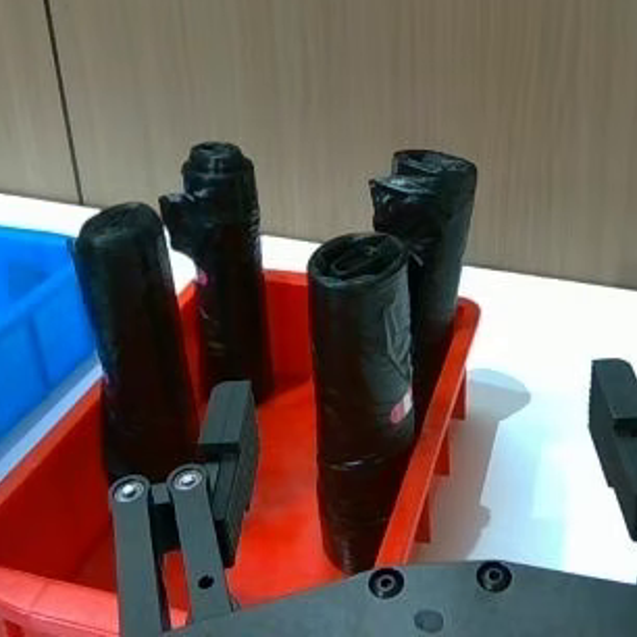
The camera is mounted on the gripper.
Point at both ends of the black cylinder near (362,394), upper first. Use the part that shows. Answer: (368,233) and (354,573)
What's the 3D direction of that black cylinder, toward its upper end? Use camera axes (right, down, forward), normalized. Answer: x=0.00, y=-0.83, z=-0.56
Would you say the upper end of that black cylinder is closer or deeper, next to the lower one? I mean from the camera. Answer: closer
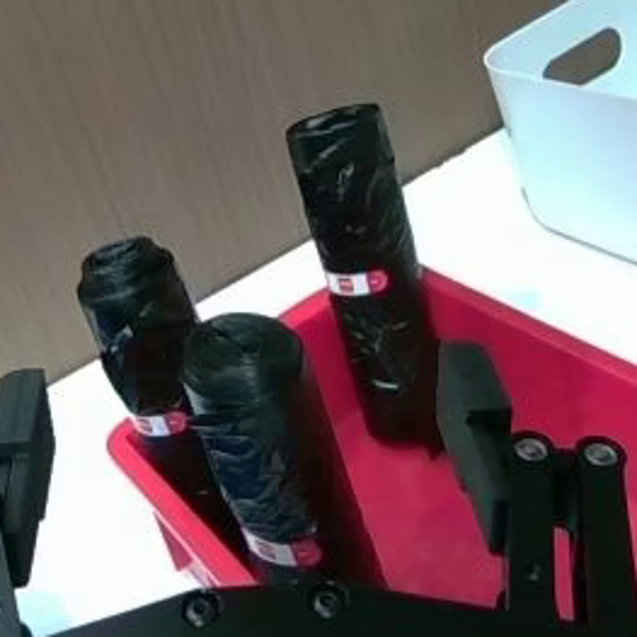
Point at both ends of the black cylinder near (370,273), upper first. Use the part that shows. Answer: (334,109) and (408,449)
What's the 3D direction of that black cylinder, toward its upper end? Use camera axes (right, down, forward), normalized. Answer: x=-0.20, y=-0.85, z=-0.49
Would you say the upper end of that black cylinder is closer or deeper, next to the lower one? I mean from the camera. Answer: closer
